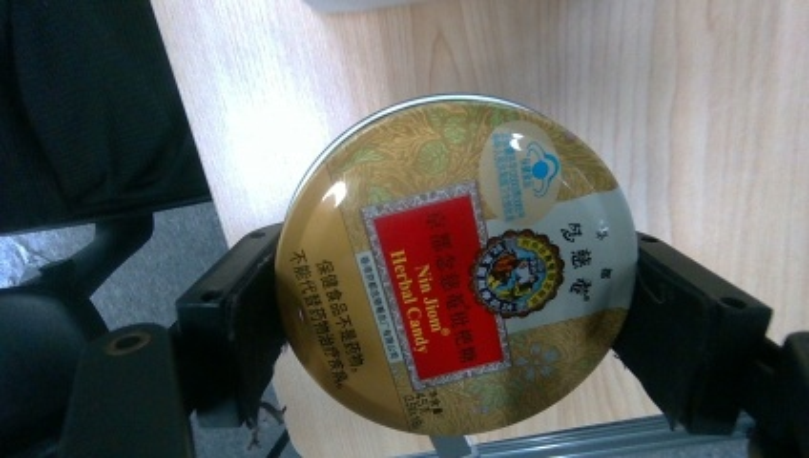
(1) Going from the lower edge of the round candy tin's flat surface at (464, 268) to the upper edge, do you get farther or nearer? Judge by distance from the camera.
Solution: nearer
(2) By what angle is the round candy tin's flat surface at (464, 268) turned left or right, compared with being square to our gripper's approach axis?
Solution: 1 degree right
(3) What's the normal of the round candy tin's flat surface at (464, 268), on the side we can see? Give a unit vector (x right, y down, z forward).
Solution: x=0.03, y=0.29, z=-0.96
